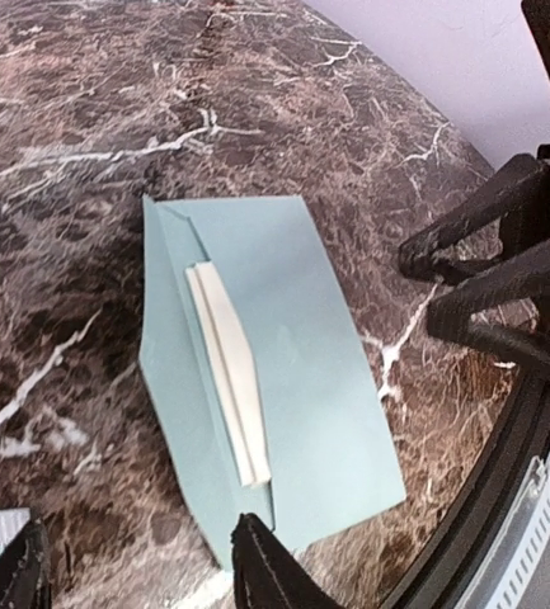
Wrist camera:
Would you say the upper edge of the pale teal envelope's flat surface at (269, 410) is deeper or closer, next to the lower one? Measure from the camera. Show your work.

Normal (right, down, forward): (0.43, -0.41, -0.81)
Result: Deeper

